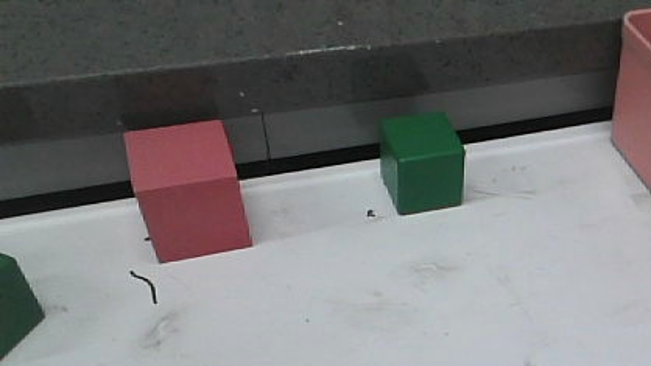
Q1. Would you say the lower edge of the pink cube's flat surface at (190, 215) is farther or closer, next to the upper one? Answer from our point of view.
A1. farther

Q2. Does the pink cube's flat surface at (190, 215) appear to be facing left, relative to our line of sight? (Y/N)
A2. N

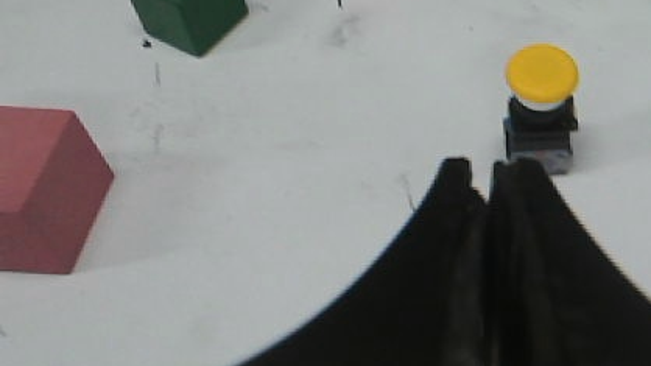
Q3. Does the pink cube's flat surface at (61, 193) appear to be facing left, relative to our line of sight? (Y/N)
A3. N

